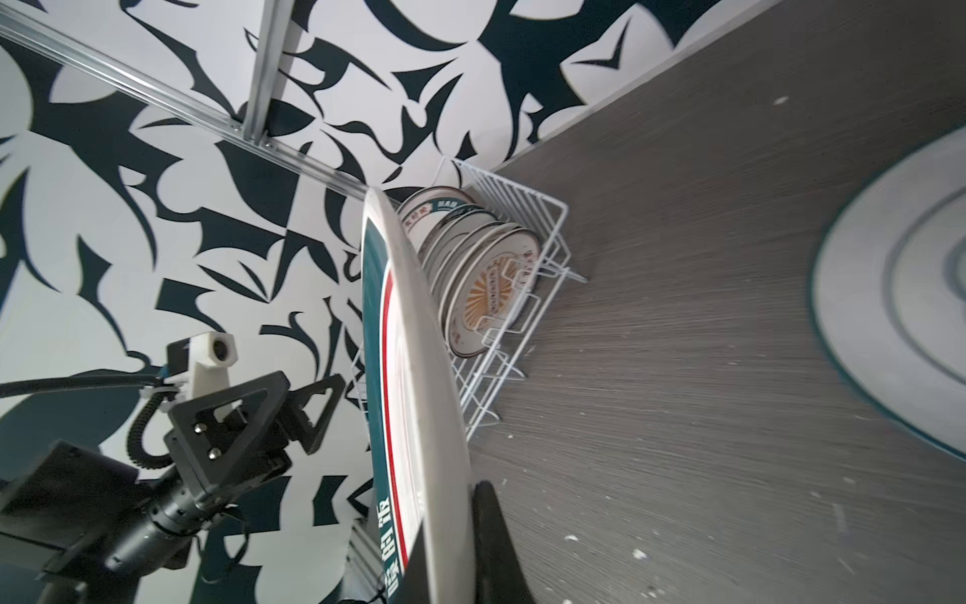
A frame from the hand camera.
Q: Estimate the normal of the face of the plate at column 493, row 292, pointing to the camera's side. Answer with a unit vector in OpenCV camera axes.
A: (0.52, 0.48, -0.70)
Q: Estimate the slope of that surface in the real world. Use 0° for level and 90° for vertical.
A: 85°
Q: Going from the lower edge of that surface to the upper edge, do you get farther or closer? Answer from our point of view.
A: closer
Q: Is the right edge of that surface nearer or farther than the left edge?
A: farther
